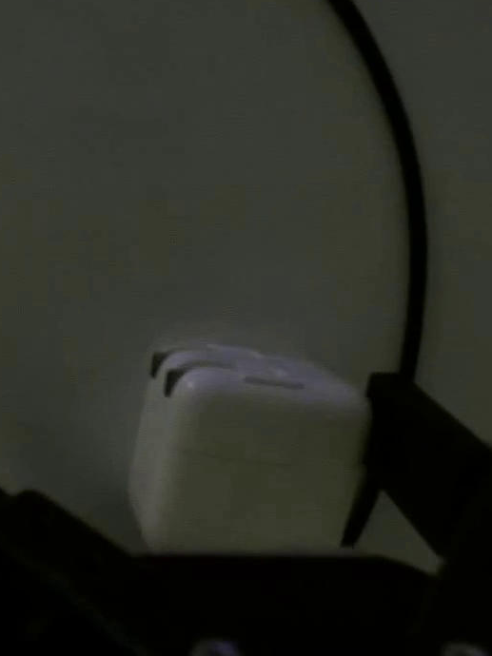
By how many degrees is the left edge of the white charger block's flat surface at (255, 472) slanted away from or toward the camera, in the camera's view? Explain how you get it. Normal (right, down, forward): x=0.26, y=0.24, z=-0.94
Result: Toward by 17°
